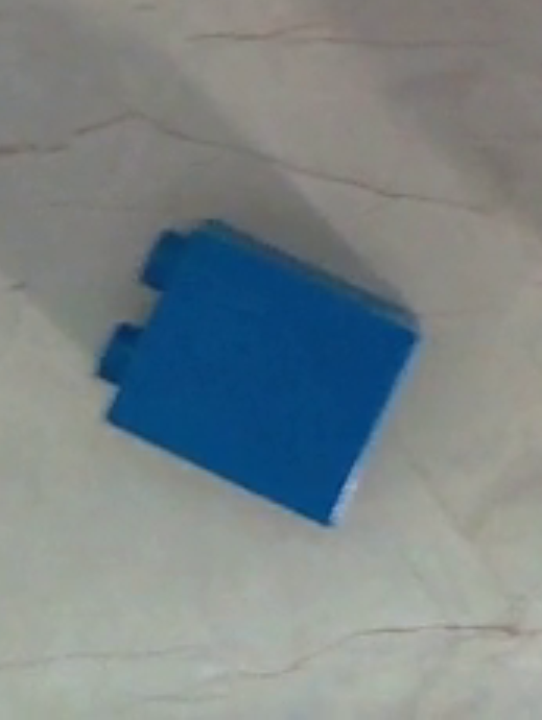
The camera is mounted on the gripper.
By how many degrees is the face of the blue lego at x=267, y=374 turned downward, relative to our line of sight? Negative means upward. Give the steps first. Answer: Normal (right, down, forward): [-0.12, 0.24, -0.96]
Result: 15
